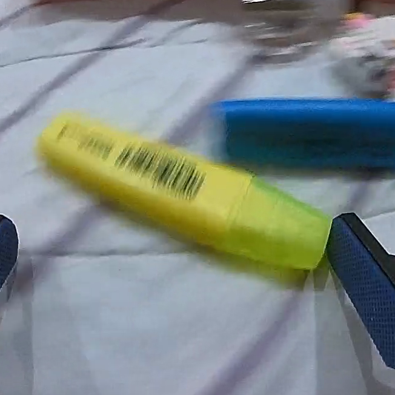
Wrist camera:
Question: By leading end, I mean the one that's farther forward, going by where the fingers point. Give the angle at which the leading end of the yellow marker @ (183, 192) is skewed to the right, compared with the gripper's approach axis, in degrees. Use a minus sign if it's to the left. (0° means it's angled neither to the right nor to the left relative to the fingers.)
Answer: -64

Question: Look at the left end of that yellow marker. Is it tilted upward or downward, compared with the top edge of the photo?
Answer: upward

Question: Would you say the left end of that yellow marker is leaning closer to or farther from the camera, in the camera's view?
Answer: farther from the camera

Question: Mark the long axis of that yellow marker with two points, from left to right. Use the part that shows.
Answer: (42, 131) and (326, 245)

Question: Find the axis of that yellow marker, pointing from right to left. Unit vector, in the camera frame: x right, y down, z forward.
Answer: [-0.91, -0.37, 0.20]

